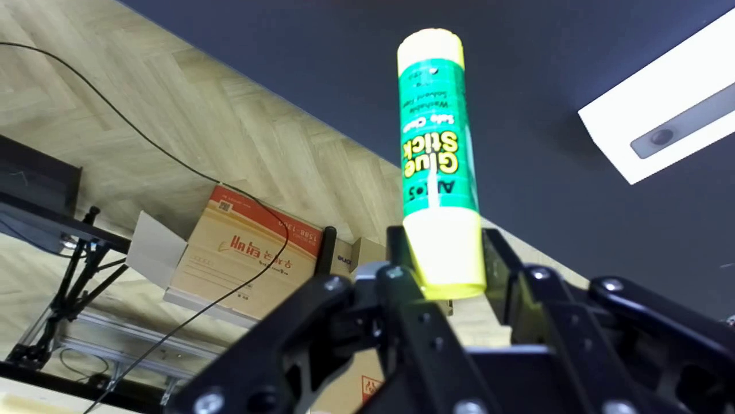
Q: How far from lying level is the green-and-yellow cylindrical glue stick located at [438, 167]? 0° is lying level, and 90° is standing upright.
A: 63 degrees
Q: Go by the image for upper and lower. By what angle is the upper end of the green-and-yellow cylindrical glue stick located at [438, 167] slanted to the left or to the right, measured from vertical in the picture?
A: left by 5 degrees
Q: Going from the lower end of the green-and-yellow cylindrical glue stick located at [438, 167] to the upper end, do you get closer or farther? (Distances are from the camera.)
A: farther
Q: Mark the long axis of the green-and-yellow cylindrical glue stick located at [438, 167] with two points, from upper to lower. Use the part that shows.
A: [426, 29] and [449, 298]
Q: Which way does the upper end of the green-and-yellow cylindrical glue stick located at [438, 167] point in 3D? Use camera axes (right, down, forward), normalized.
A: x=-0.02, y=-0.94, z=0.34
